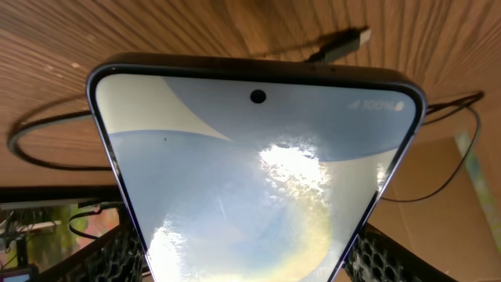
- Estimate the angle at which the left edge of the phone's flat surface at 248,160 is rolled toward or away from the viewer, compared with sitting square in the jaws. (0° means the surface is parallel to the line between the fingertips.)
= 0 deg.
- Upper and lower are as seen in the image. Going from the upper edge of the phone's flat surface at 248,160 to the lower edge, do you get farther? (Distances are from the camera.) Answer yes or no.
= Yes.
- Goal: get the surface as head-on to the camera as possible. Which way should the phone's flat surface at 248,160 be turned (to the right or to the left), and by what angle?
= Turn it 1 deg to the right.
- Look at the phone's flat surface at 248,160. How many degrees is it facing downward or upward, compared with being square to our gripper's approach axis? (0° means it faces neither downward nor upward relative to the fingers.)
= 6 deg downward.
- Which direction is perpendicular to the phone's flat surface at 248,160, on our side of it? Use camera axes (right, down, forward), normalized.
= x=0.00, y=0.54, z=-0.84
